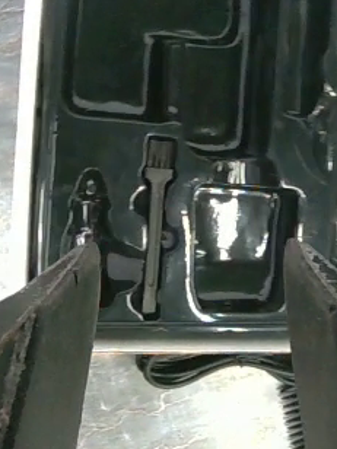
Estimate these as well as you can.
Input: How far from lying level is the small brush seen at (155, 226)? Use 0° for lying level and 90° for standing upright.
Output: 1 deg.
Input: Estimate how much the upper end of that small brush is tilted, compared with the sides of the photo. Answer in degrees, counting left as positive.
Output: -4
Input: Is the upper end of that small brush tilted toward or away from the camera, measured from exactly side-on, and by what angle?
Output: 8 deg toward.
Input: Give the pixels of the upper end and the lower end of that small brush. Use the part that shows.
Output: (161, 137) and (149, 315)
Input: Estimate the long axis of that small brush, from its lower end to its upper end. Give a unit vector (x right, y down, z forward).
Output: (0.07, -0.99, -0.13)
